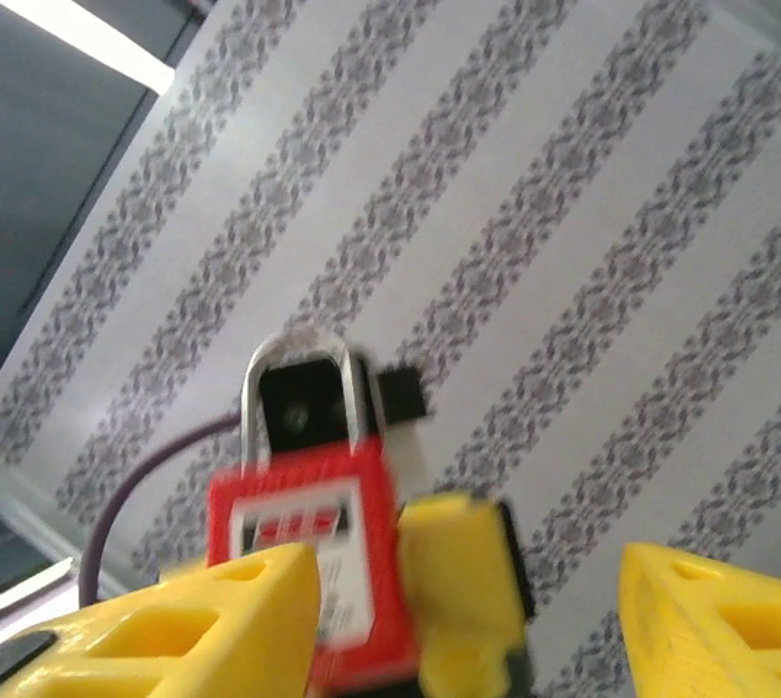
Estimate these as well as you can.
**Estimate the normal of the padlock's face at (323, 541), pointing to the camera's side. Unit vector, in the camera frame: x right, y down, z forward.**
x=-0.16, y=-0.54, z=-0.82

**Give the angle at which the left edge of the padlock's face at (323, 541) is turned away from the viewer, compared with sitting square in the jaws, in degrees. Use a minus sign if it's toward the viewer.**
3

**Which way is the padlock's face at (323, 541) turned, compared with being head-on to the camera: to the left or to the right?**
Left

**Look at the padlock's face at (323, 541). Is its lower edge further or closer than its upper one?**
Closer

